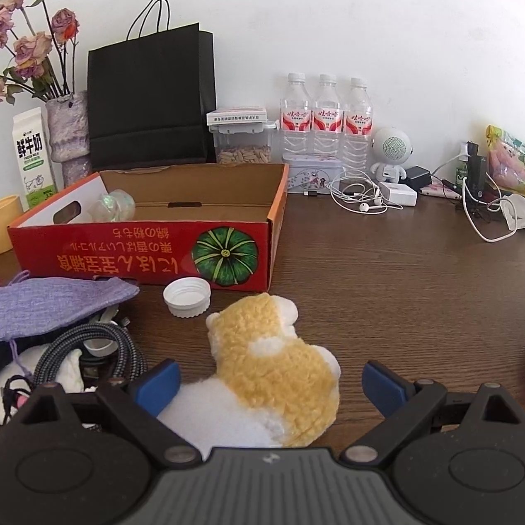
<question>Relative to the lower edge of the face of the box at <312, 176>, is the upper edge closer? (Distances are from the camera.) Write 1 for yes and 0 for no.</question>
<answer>1</answer>
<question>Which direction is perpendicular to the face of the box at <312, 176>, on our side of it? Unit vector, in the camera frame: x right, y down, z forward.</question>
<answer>x=0.02, y=0.42, z=-0.91</answer>
